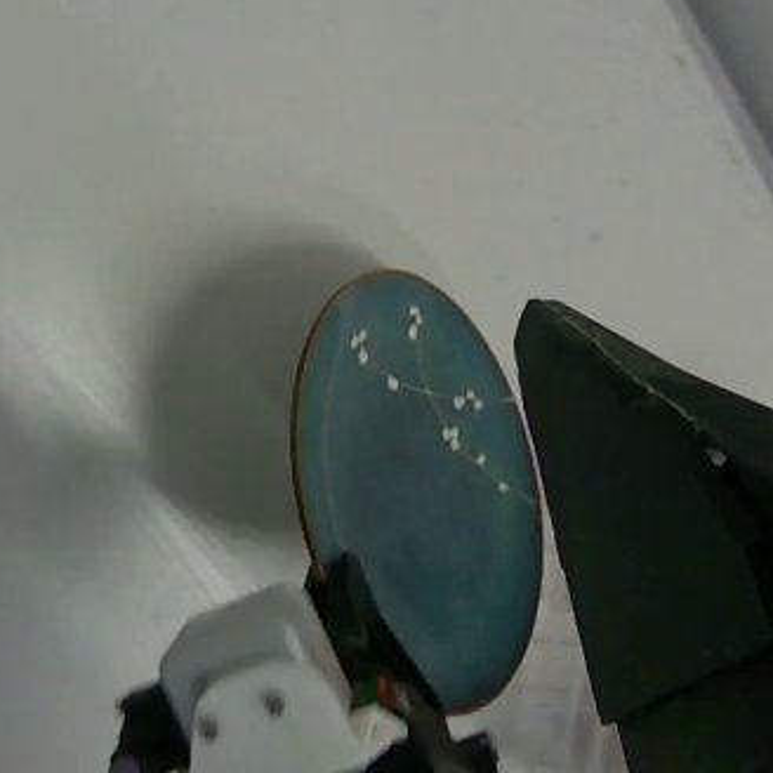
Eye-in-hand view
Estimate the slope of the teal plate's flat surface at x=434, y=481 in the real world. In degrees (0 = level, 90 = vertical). 17°.
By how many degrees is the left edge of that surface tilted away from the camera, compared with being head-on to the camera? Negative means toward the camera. -42
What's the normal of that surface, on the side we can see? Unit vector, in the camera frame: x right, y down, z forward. [0.63, -0.14, -0.76]
